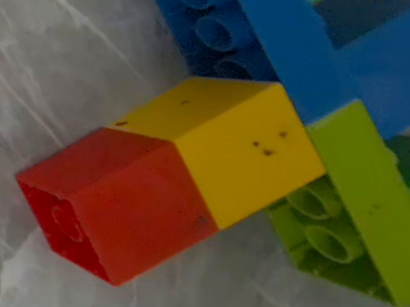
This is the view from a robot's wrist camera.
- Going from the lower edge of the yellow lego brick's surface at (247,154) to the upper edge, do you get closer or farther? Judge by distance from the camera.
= closer
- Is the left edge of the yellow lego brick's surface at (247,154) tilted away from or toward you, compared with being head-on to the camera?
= toward me
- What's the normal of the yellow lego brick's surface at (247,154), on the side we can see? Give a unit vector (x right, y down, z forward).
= x=0.65, y=0.13, z=-0.75
